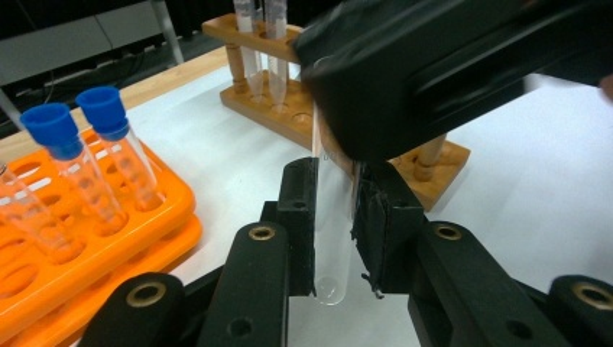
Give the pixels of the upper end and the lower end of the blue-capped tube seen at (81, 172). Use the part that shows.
(37, 106) and (120, 229)

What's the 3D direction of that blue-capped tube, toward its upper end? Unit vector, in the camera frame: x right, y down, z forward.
x=0.08, y=-0.66, z=-0.74

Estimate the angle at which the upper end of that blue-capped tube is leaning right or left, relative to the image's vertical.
34 degrees left

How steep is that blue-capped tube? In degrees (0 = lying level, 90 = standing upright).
82 degrees

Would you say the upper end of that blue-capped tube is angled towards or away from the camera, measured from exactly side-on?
towards

